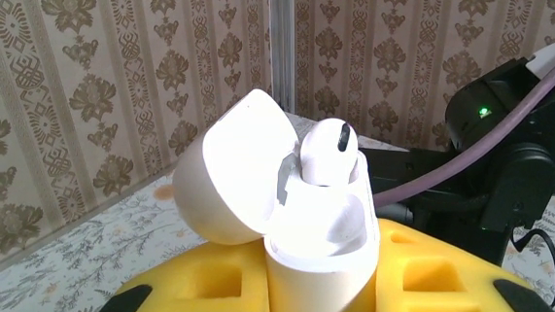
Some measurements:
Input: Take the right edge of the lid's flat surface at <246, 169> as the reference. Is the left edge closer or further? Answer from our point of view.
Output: closer
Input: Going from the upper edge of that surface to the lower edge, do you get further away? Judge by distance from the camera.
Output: no
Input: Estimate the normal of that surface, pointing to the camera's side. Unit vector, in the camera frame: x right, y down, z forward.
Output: [0.81, -0.50, -0.32]
